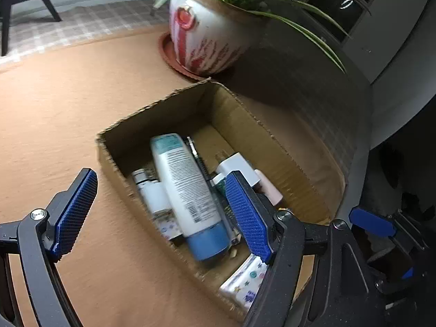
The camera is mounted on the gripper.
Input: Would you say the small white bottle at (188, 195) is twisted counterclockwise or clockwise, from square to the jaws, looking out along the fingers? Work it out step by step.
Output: Ends: upper (162, 133); lower (215, 255)
Axis, lower to upper (right, down, forward): (-0.44, -0.88, 0.18)
Fingers: (-0.25, -0.48, 0.84)
Result: CCW.
